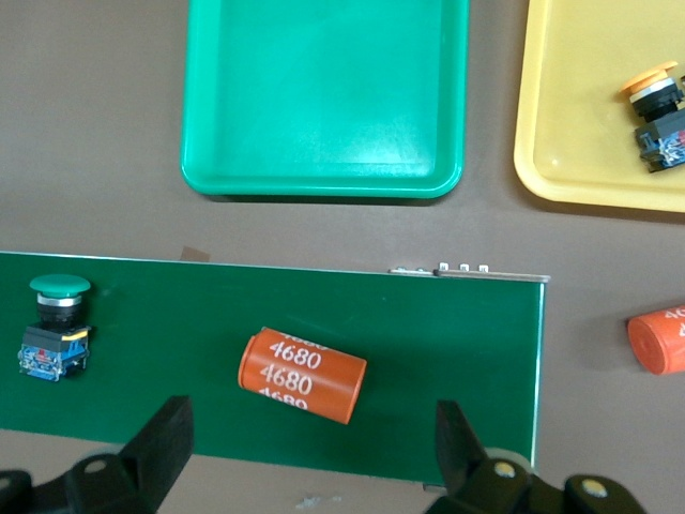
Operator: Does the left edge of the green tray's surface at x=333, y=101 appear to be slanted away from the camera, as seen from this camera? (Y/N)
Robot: Y
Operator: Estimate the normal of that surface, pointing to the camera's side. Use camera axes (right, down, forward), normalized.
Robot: x=-0.16, y=-0.03, z=-0.99
